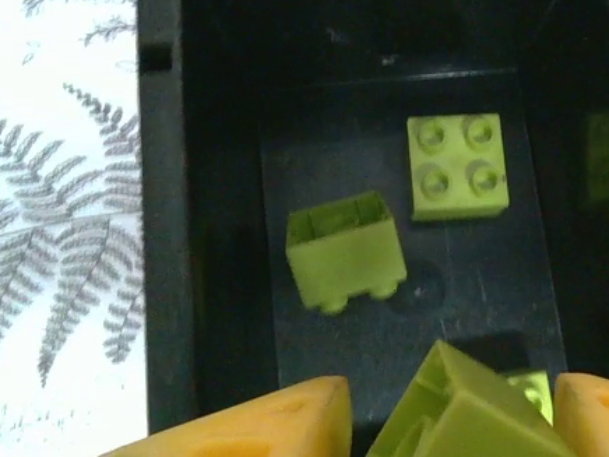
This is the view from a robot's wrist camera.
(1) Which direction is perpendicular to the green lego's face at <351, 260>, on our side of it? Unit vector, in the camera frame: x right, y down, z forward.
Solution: (-0.07, 0.20, -0.98)
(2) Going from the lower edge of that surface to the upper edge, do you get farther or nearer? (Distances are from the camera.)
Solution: nearer
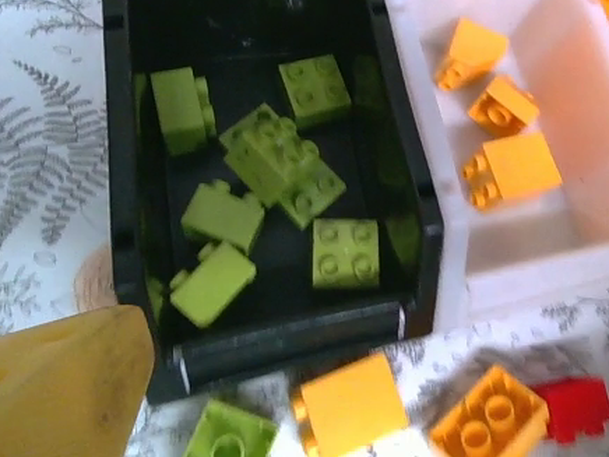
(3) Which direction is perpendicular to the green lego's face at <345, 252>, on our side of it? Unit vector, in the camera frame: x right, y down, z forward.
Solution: (0.08, -0.24, -0.97)
